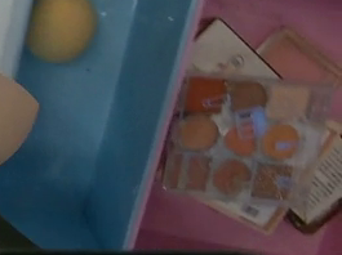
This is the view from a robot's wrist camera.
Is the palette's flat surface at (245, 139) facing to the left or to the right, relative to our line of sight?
Right

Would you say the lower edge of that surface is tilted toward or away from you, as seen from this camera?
Away

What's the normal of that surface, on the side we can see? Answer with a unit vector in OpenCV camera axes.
(0.32, 0.19, -0.93)

